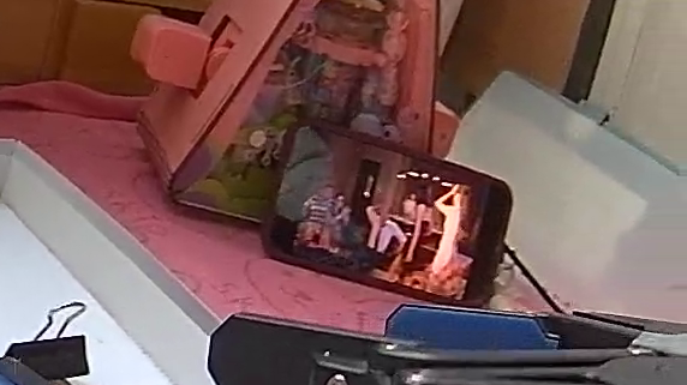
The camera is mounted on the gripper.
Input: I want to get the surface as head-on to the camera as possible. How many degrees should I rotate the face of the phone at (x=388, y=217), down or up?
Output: Turn it 6° up.
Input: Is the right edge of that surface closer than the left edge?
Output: No.
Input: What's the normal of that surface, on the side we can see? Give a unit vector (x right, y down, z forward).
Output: x=0.37, y=0.07, z=-0.93
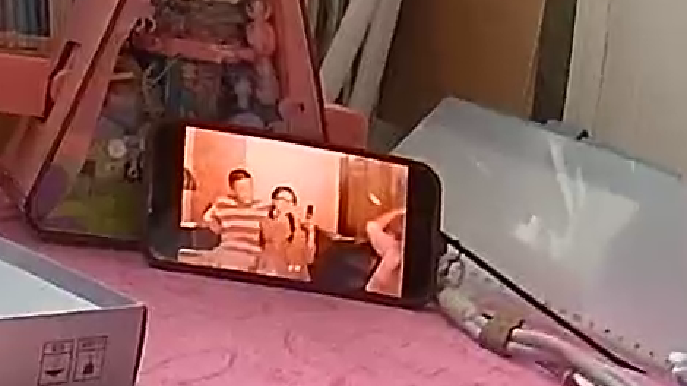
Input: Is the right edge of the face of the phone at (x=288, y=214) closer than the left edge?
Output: No.
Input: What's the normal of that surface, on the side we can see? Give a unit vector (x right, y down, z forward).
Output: x=0.34, y=-0.15, z=-0.93
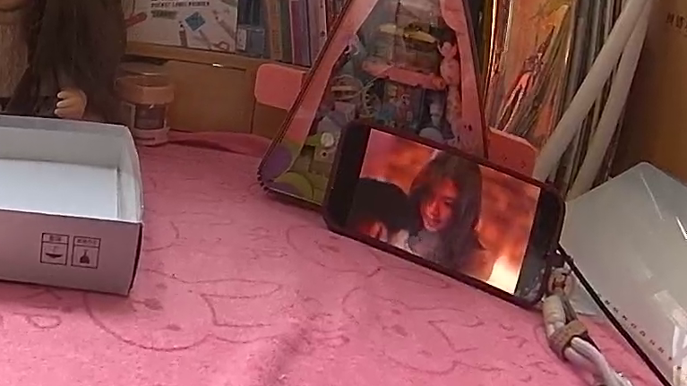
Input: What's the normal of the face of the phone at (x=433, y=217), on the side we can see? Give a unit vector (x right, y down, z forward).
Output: x=-0.17, y=-0.18, z=-0.97
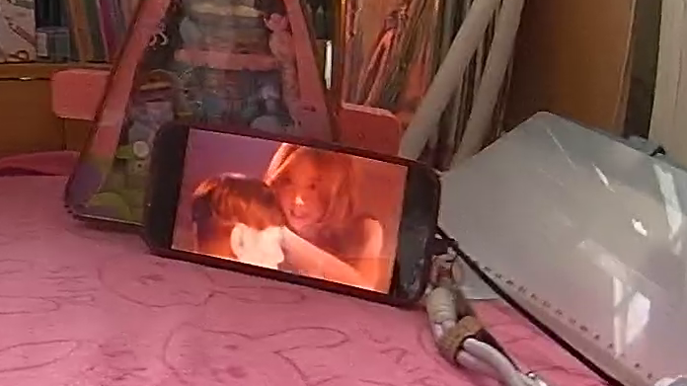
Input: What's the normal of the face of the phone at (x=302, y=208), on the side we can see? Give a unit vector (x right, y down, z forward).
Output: x=-0.02, y=-0.15, z=-0.99
